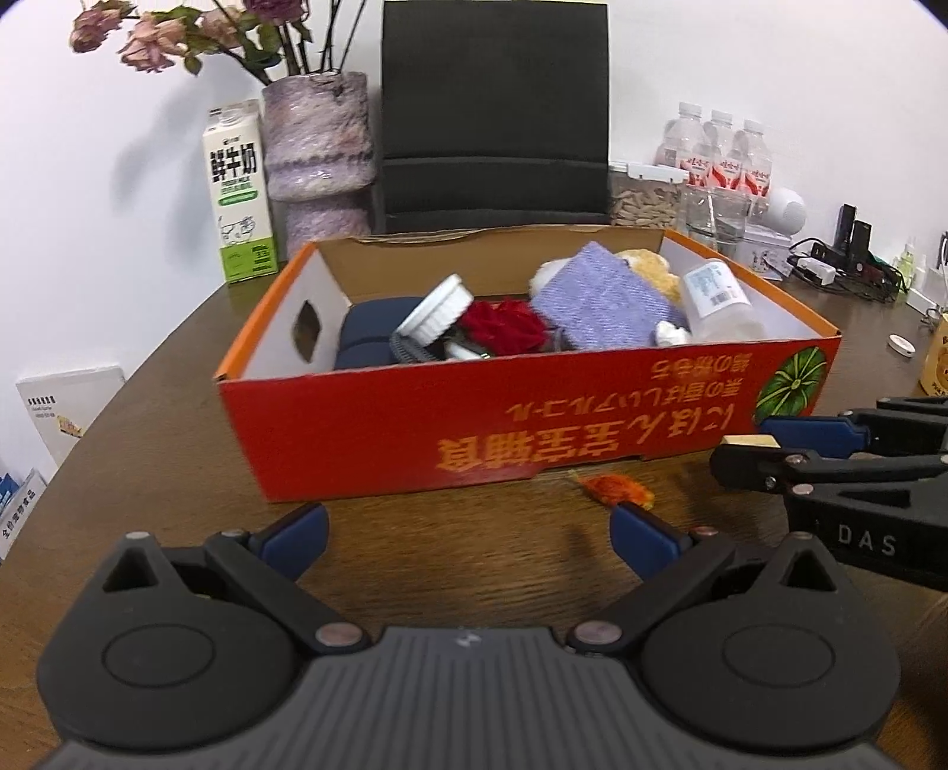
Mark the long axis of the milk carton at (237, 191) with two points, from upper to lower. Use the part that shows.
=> (226, 104) and (254, 278)
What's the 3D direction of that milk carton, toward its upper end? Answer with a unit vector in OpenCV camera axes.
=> (-0.05, -0.85, -0.53)
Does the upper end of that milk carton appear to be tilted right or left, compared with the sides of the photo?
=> left
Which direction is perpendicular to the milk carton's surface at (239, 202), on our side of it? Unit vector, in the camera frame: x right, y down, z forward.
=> (0.32, 0.49, -0.81)
